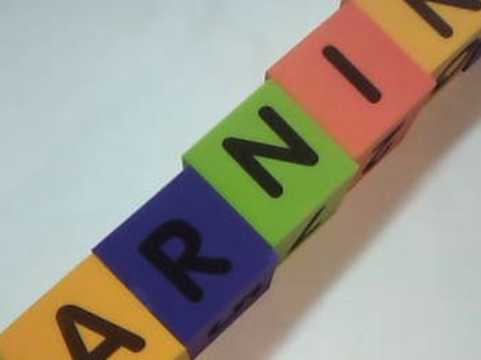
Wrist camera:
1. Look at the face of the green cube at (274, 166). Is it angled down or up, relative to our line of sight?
up
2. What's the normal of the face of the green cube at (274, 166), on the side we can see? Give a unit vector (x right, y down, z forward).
(0.06, -0.40, -0.92)
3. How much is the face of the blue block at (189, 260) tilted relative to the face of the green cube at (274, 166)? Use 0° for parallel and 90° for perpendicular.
0°
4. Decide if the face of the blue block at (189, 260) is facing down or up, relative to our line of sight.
up
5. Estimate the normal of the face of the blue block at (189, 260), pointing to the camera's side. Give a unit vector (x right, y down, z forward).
(0.06, -0.40, -0.91)
